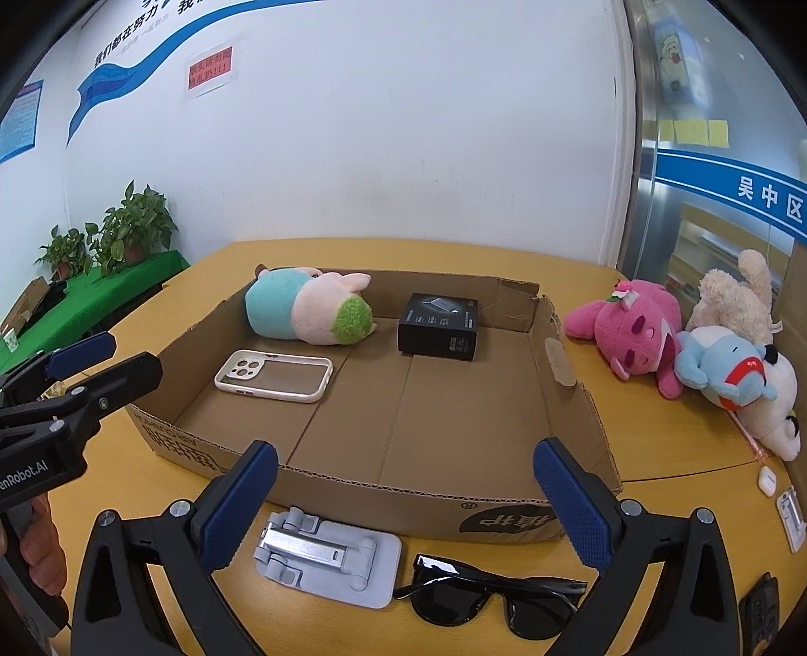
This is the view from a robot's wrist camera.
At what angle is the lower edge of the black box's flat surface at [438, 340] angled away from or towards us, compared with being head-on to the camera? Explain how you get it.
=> Normal (right, down, forward): x=-0.21, y=0.48, z=-0.85
Result: away by 31°
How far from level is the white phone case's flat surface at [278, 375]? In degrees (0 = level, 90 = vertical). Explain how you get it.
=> Normal (right, down, forward): x=0.02, y=-0.86, z=-0.51
Up: x=0.01, y=-0.86, z=-0.50
Result: 1°
